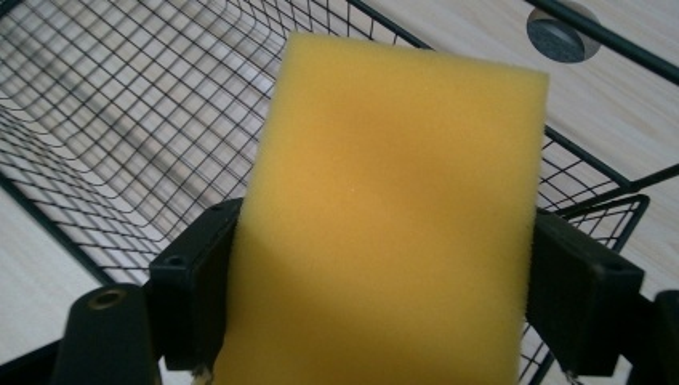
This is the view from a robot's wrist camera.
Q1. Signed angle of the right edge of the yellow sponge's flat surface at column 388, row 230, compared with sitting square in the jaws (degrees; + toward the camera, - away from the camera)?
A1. 3

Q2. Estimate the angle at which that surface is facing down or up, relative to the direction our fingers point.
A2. 24° up

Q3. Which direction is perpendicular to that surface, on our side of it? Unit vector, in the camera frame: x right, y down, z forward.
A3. x=-0.04, y=-0.11, z=-0.99

